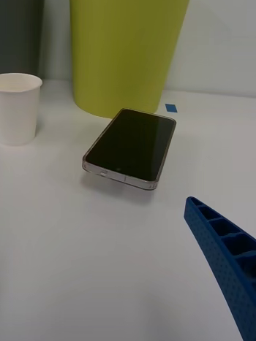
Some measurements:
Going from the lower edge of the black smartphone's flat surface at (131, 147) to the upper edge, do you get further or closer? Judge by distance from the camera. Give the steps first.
Normal (right, down, forward): (0.16, -0.80, -0.58)
Result: further
